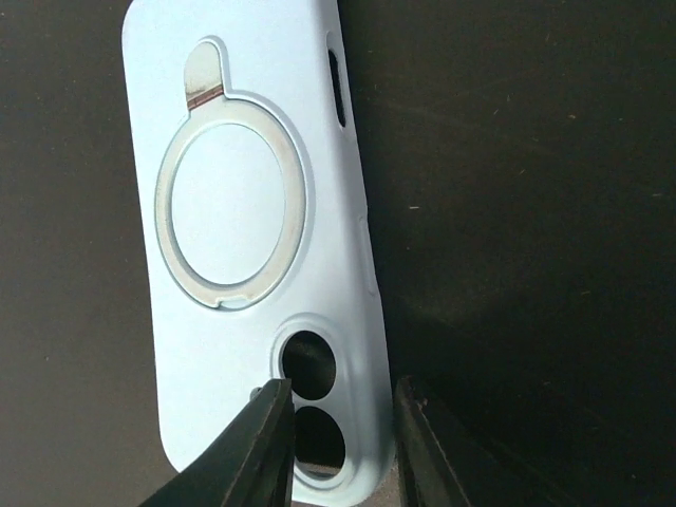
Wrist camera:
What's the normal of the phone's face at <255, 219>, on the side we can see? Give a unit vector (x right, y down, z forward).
(-0.49, 0.03, -0.87)

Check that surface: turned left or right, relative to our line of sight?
left

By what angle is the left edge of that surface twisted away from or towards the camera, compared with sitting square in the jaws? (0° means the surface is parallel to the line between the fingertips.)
28° away from the camera

